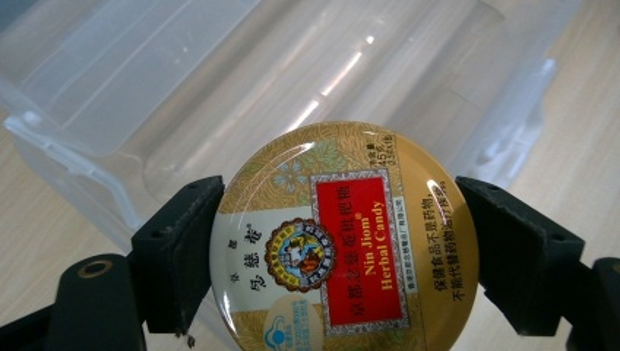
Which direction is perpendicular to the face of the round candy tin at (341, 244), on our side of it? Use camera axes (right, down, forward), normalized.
x=0.00, y=-0.15, z=-0.99

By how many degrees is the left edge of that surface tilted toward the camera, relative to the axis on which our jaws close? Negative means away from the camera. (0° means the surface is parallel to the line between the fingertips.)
0

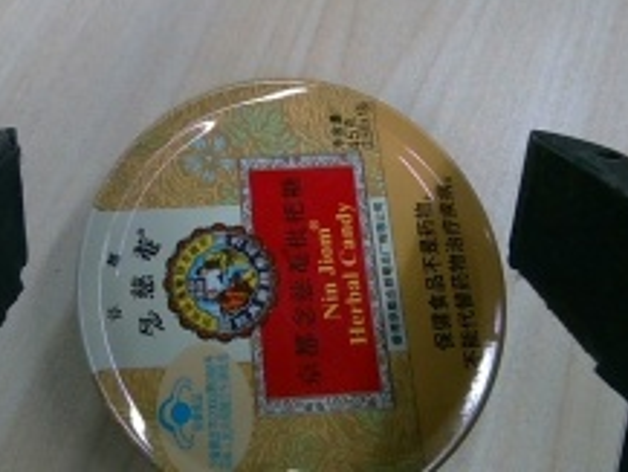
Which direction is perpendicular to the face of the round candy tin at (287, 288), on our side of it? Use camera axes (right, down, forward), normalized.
x=0.19, y=-0.15, z=-0.97

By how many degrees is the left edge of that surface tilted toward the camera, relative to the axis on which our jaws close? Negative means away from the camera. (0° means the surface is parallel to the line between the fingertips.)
2

